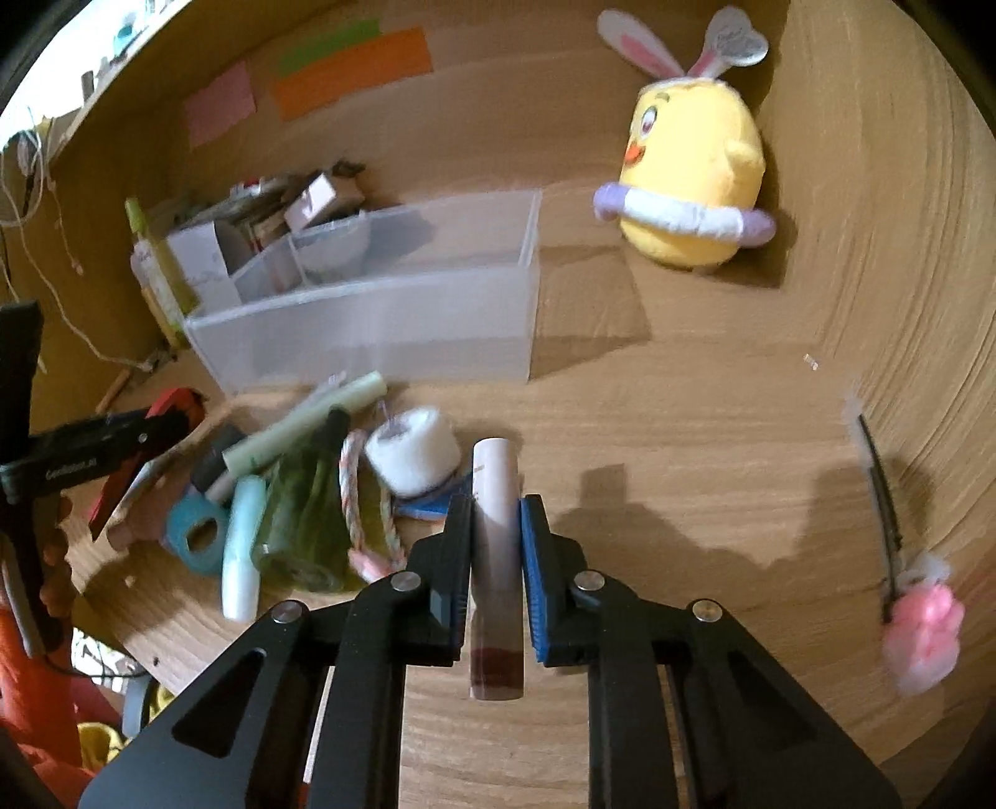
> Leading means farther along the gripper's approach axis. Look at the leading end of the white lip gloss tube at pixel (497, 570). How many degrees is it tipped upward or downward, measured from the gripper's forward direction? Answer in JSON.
{"direction": "up", "degrees": 37}
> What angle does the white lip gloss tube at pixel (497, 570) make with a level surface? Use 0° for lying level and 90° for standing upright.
6°.
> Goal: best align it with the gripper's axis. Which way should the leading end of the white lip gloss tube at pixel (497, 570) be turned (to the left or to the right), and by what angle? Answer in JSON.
{"turn": "left", "degrees": 1}
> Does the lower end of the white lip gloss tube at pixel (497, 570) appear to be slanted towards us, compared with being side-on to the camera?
Yes.
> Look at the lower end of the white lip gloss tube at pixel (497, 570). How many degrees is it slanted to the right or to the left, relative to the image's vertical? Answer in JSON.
{"direction": "none", "degrees": 0}
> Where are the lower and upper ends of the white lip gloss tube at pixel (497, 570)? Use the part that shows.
(496, 701) and (497, 437)
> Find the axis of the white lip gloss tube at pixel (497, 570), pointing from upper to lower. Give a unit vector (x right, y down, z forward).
[0.00, 0.77, -0.64]
